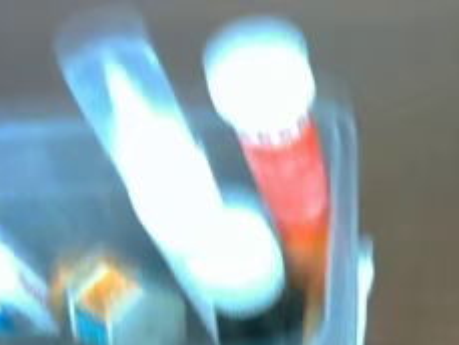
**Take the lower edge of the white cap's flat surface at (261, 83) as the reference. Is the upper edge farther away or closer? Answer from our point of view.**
Farther away

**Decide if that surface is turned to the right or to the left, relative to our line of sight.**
Left

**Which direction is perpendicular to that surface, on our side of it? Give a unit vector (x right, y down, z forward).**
[-0.28, -0.63, -0.73]

